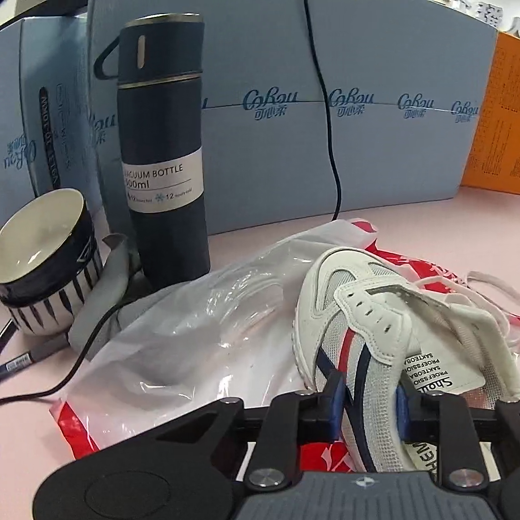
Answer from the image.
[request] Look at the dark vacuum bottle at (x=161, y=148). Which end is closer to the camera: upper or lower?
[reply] the upper end
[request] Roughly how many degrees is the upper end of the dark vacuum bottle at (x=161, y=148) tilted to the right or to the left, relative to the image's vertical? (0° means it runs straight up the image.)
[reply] 3° to the left
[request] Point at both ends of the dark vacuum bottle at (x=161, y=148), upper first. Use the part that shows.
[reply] (x=165, y=12) and (x=179, y=286)
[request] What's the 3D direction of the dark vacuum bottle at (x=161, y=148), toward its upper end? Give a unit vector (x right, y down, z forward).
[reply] [-0.02, -0.83, -0.56]
